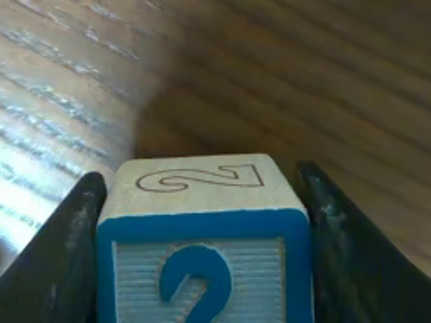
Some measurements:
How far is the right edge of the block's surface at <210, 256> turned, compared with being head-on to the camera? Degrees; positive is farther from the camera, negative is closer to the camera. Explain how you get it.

Normal (right, down, forward): x=0.06, y=0.23, z=-0.97
Result: 3

